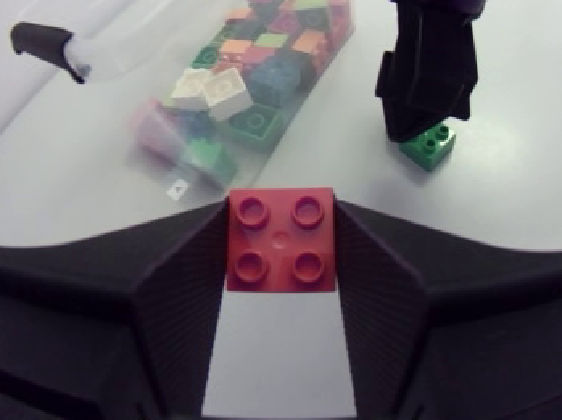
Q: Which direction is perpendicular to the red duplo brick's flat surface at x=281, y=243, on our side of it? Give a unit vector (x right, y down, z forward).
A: x=-0.07, y=-0.18, z=-0.98
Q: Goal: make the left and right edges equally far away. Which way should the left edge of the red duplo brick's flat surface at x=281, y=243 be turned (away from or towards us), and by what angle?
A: turn it towards us by 4 deg
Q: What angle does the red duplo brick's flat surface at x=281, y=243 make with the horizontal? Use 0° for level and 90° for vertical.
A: 19 deg
